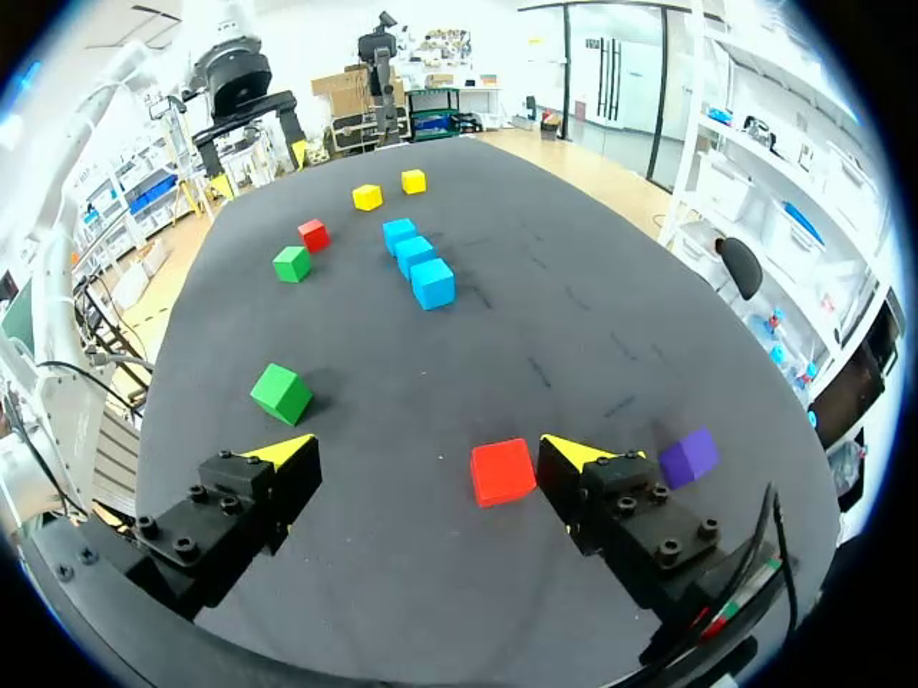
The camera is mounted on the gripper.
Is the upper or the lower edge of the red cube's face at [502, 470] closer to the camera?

The lower edge.

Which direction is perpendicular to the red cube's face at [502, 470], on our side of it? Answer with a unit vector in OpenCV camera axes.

(0.00, -0.62, -0.78)

